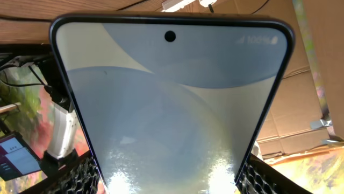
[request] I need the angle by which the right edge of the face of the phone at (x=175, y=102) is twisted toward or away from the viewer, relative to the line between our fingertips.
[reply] 2 degrees toward the viewer
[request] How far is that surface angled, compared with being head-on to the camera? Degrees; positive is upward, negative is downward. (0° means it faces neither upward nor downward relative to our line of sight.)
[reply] -32
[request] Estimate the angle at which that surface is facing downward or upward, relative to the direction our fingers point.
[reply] 5 degrees downward
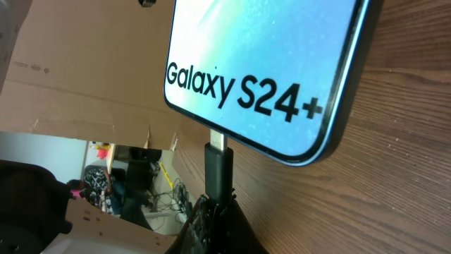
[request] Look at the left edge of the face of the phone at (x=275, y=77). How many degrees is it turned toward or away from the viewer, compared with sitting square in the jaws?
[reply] 47 degrees away from the viewer
